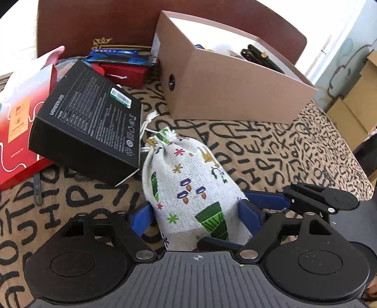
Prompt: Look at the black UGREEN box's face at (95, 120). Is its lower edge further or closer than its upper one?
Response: Closer

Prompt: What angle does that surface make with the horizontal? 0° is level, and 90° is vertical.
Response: 36°

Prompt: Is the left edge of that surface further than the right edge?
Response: No

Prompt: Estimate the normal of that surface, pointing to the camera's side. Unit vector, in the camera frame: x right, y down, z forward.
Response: (0.79, -0.45, -0.43)

